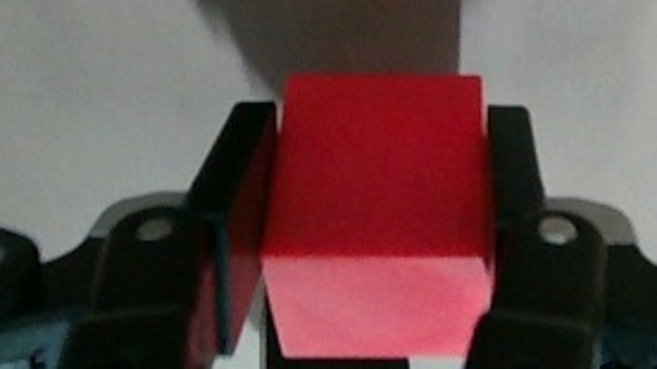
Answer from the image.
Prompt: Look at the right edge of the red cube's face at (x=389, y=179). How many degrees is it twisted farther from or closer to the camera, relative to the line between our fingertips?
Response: 2° closer to the camera.

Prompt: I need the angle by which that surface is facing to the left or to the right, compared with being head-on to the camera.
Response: 6° to the left.

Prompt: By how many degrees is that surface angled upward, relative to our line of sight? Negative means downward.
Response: 30

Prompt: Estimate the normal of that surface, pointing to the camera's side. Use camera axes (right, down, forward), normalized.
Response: [-0.14, -0.50, -0.85]

